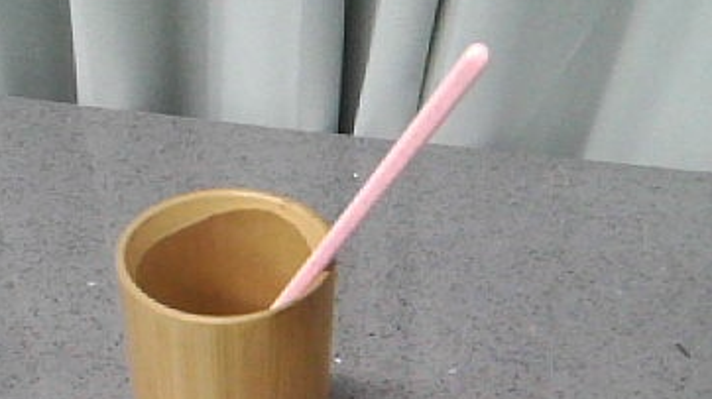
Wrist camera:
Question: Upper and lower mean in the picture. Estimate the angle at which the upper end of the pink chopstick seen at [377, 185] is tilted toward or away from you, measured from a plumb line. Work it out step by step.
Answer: Ends: upper [486, 47]; lower [277, 311]
Axis, lower to upper (right, down, forward): [0.54, -0.68, -0.50]
Up: [0.07, -0.85, -0.53]
Result: Toward me by 3 degrees

